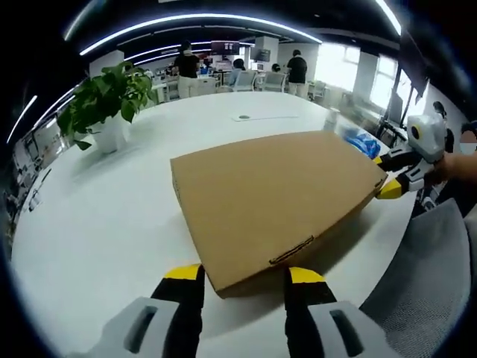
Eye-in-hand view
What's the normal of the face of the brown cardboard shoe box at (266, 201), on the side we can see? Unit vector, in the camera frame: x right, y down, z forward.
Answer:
[0.02, -0.74, -0.67]
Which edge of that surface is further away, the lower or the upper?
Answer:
the upper edge
